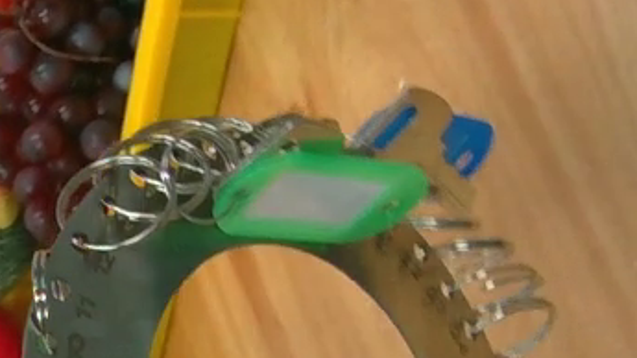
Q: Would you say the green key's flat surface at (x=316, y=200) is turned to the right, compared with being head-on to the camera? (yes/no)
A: Yes.
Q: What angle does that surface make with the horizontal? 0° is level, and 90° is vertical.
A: 66°.
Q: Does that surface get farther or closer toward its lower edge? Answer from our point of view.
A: Farther.
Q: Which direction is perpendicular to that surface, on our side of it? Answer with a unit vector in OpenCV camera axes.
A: [0.32, 0.56, -0.77]
